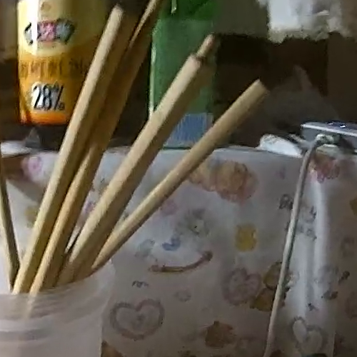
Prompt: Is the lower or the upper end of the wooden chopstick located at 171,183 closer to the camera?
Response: the upper end

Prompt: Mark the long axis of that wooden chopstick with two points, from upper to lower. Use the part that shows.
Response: 263,84 and 77,281

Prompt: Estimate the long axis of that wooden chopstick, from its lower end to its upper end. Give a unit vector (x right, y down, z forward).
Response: [0.64, -0.68, -0.35]

